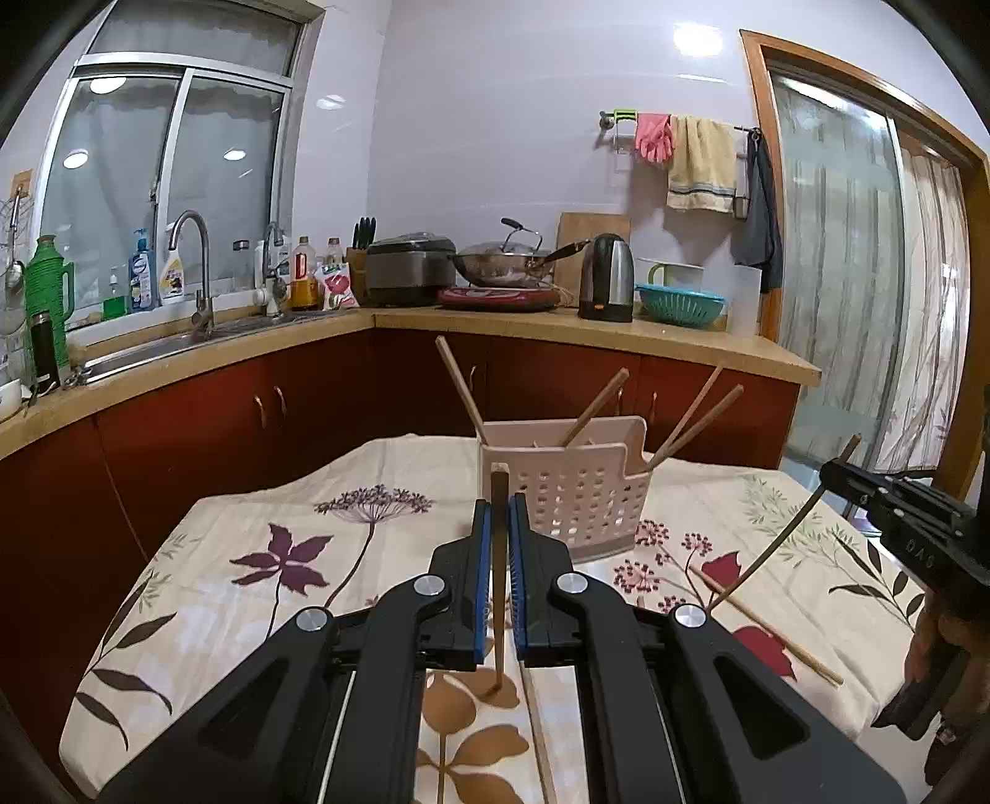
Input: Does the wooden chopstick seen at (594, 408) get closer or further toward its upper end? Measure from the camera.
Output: Closer.
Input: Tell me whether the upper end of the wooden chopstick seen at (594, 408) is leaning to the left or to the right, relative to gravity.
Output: To the right.
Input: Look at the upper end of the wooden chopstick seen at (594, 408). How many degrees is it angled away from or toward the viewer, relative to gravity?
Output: 4 degrees toward the viewer.
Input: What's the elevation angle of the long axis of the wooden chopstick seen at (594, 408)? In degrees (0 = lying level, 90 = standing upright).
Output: 58 degrees.
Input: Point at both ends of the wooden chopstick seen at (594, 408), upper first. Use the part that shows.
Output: (627, 369) and (560, 446)
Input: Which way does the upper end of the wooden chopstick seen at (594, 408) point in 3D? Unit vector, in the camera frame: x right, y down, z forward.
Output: (0.52, -0.72, -0.46)
